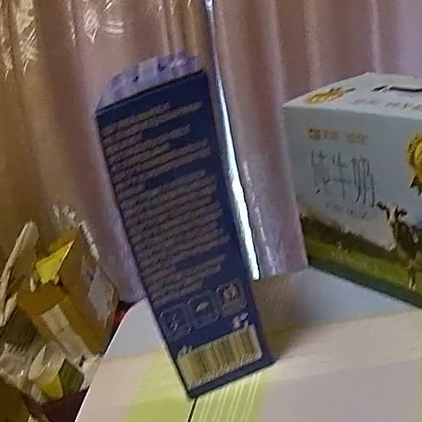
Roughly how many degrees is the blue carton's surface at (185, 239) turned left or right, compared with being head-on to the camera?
right by 8°
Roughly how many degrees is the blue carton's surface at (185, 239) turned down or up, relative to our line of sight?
down by 21°
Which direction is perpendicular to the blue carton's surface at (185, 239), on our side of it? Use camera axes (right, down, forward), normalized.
x=0.16, y=0.32, z=-0.93
